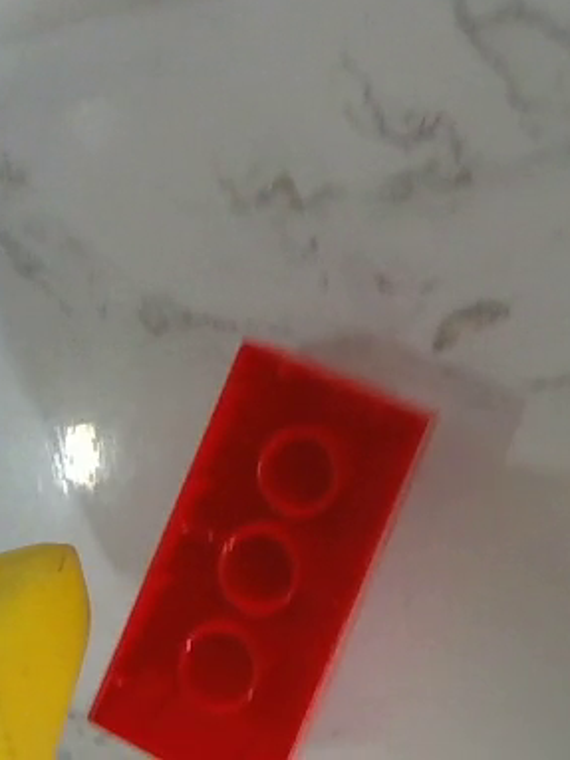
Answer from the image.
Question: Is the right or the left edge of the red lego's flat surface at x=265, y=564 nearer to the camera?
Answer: the right edge

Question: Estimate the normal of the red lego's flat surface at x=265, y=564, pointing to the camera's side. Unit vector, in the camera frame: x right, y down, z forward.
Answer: [-0.34, -0.05, -0.94]

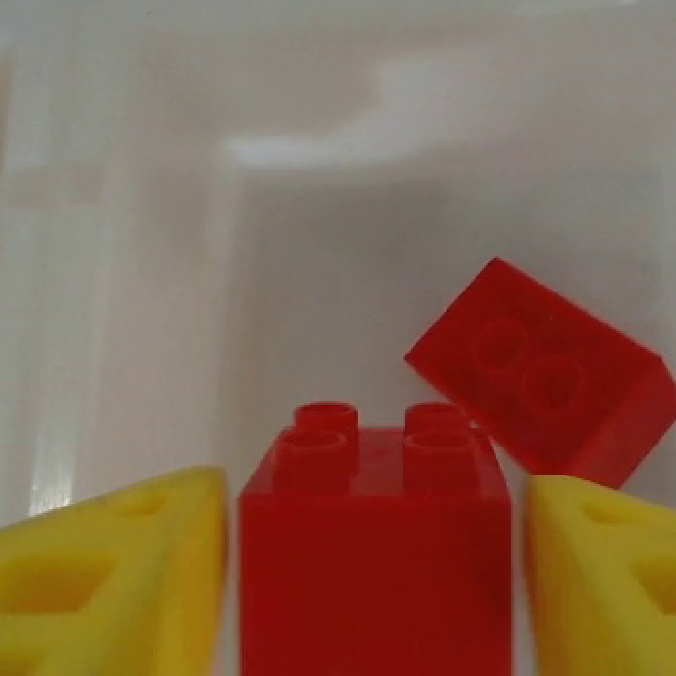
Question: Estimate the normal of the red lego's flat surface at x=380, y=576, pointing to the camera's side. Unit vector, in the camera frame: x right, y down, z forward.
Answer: [-0.03, 0.16, -0.99]

